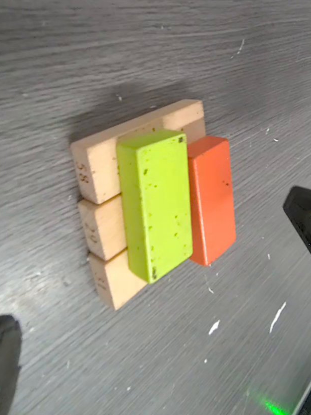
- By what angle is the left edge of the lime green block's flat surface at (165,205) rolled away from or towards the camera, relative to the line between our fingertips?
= Towards the camera by 43 deg
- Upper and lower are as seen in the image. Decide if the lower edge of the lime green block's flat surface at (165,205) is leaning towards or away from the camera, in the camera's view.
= Away from the camera
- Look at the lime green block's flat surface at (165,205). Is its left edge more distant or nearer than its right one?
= Nearer
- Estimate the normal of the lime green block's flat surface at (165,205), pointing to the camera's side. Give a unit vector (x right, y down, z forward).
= (0.65, 0.24, -0.73)
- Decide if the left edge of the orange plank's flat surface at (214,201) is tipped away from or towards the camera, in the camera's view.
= Towards the camera
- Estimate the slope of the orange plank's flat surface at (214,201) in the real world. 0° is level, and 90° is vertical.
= 2 deg
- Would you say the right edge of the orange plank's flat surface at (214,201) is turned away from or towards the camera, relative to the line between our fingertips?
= Away from the camera
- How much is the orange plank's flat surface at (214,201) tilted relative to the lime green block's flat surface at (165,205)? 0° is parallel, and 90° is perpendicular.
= 4 deg
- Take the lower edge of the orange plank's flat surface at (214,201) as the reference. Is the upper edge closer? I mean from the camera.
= Yes
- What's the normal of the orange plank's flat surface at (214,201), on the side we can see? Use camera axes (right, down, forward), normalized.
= (0.69, 0.22, -0.69)
